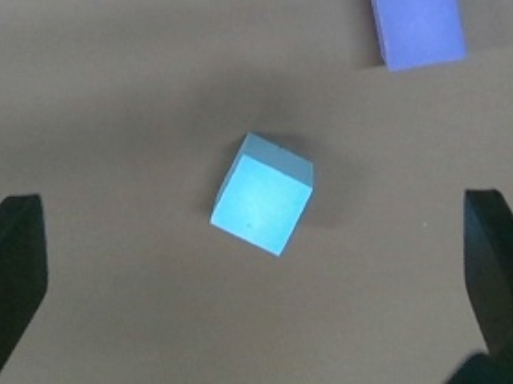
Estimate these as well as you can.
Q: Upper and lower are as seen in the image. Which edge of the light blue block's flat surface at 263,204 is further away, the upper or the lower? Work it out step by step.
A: Normal (right, down, forward): x=-0.06, y=0.35, z=-0.93
Result: the lower edge
